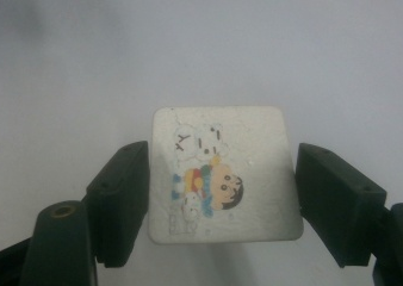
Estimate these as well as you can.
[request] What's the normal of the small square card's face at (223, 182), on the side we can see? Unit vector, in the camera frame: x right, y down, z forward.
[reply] [0.03, -0.41, -0.91]
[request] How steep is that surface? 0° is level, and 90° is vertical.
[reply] 6°
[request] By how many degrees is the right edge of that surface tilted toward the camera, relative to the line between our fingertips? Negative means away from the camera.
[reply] 0
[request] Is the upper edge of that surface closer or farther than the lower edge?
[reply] Farther
